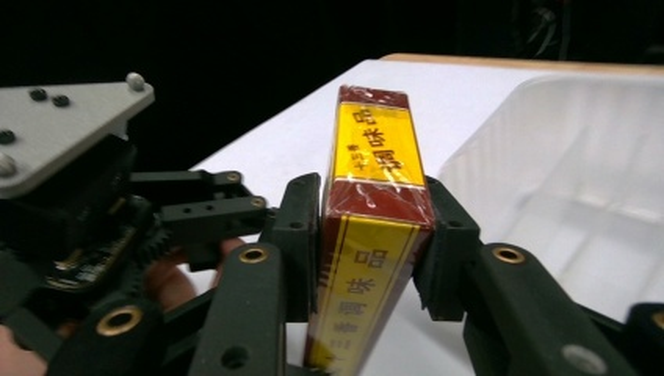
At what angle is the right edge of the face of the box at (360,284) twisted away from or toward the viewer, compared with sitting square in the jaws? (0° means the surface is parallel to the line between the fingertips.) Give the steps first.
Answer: Normal (right, down, forward): [0.00, 0.60, -0.80]
Line between the fingertips: [1.00, 0.01, 0.01]
Result: 0 degrees
